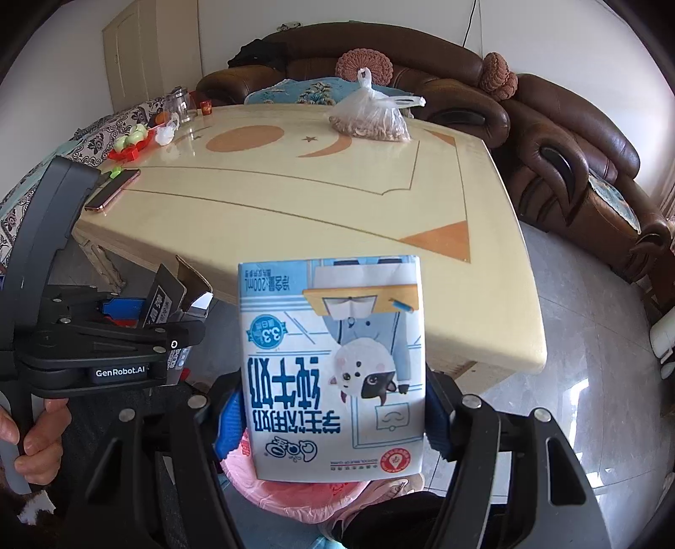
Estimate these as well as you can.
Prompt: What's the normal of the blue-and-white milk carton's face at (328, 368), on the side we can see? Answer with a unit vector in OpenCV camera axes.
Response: (-0.01, -0.15, -0.99)

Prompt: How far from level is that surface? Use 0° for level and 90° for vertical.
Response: 31°

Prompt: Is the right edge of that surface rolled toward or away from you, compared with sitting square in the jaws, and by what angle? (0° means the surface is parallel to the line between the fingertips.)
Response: Toward me by 1°

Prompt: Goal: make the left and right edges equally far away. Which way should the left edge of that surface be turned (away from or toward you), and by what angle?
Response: Turn it toward me by 2°

